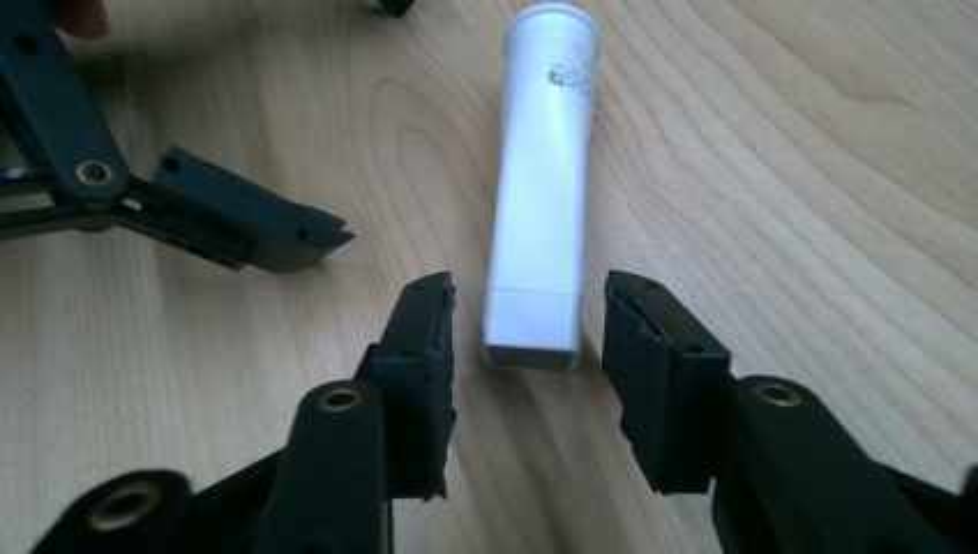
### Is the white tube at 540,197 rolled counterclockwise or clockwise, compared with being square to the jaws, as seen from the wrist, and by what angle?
CW by 9°

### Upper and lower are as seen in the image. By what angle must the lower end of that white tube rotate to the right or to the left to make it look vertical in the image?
turn it right by 5°

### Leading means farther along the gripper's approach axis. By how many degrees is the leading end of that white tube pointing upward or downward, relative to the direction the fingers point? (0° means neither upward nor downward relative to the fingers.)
up by 51°

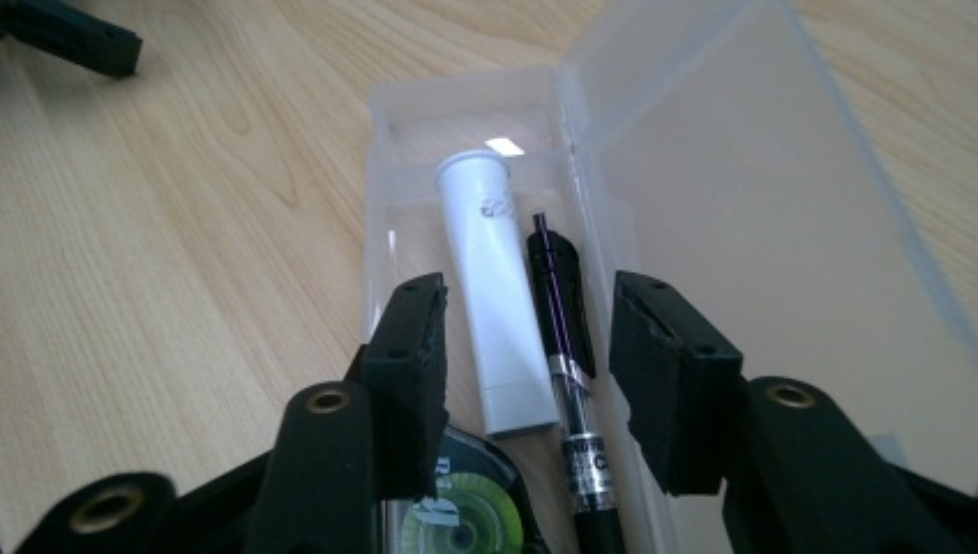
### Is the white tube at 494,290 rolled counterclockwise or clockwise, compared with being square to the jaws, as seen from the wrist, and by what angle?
CCW by 13°

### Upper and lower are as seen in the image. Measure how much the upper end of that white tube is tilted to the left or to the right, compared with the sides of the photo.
left by 11°

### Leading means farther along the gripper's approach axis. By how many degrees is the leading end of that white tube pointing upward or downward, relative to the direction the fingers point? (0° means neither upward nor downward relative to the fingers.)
up by 51°

